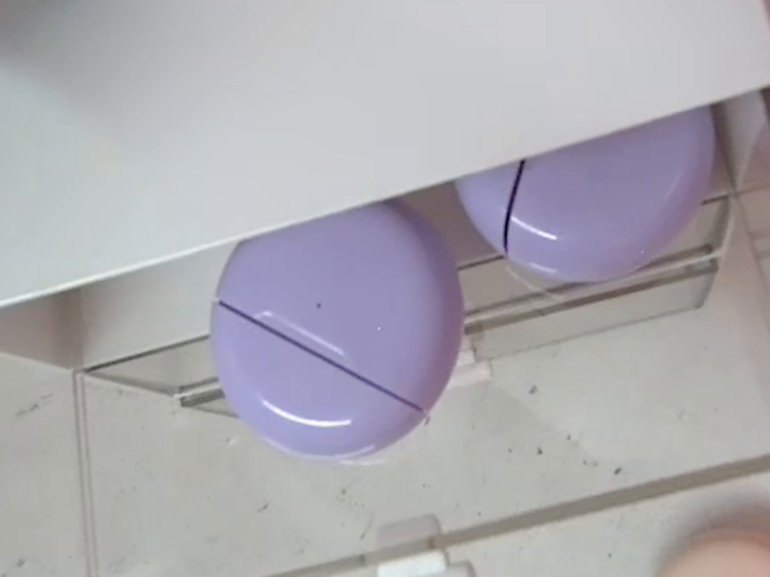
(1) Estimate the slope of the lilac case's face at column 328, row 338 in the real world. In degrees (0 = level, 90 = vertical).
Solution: 6°
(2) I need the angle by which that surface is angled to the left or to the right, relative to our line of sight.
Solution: 16° to the left
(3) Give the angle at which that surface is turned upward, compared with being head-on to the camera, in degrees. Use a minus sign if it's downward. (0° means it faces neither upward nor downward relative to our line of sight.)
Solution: 6
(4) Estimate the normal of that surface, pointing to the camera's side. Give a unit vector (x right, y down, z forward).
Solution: (-0.22, -0.16, -0.96)
